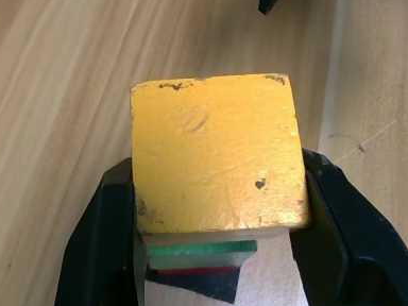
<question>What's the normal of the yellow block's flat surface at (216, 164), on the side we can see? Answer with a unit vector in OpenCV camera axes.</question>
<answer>(0.01, -0.29, -0.96)</answer>
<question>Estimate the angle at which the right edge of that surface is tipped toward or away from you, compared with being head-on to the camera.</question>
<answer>away by 2°</answer>
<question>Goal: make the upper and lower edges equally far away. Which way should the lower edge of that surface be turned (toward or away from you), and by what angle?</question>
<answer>turn it away from me by 15°</answer>
